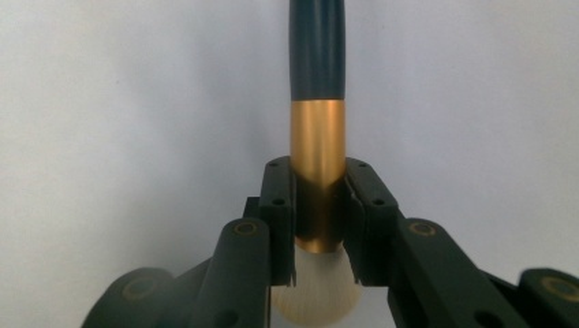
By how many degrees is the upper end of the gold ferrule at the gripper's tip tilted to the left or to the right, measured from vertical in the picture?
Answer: 1 degree to the left
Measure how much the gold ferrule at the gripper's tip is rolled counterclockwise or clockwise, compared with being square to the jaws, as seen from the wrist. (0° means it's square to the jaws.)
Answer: 3 degrees counterclockwise
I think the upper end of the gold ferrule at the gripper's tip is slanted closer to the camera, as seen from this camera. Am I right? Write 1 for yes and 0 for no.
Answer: 1
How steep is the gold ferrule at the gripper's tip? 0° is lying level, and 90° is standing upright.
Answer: 9 degrees
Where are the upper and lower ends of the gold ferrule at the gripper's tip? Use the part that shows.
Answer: (317, 100) and (320, 252)
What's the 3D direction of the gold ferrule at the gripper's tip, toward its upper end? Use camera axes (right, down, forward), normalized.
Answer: (-0.05, -0.94, -0.34)
